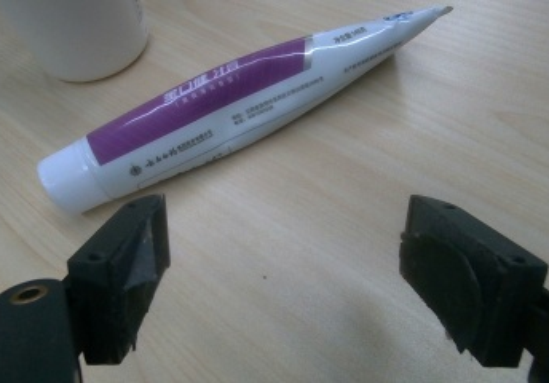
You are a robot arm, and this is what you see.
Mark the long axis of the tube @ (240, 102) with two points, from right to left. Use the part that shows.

(450, 5) and (47, 192)

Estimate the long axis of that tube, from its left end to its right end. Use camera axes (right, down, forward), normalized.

(0.87, -0.45, 0.20)

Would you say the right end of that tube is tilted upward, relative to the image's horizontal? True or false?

true

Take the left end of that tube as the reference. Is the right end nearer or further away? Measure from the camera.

further away

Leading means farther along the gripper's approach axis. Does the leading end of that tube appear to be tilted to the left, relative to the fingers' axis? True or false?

false

